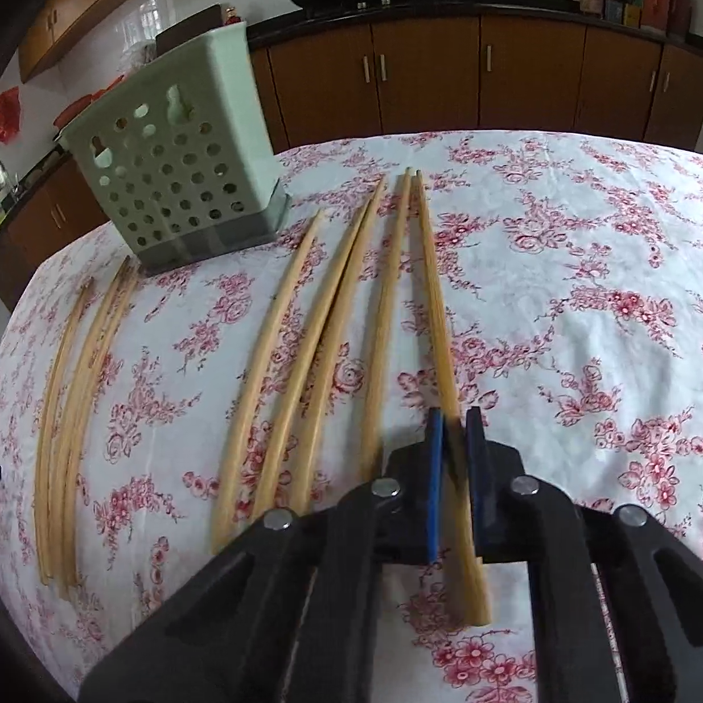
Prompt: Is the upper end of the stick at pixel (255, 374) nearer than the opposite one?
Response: No

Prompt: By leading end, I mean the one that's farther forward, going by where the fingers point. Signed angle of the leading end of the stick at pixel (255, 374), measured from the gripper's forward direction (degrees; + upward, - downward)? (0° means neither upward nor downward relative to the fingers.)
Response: 40

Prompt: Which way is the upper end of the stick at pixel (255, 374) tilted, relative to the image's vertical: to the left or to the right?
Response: To the right

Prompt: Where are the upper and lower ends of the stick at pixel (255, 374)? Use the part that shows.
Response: (322, 210) and (219, 545)

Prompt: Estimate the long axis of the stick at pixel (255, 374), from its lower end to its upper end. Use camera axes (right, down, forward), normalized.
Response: (0.18, -0.85, 0.50)

